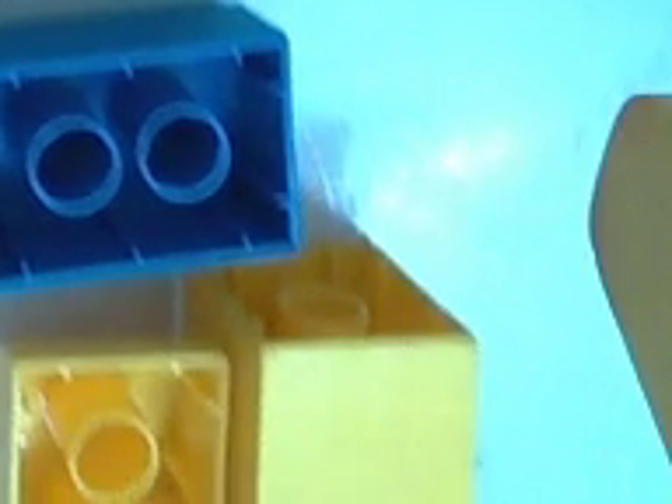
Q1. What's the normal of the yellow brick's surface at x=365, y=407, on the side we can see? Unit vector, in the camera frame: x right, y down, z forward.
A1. x=0.40, y=0.36, z=-0.84

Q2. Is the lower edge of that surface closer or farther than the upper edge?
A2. Farther.

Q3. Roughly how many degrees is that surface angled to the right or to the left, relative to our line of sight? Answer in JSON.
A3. {"direction": "right", "degrees": 27}

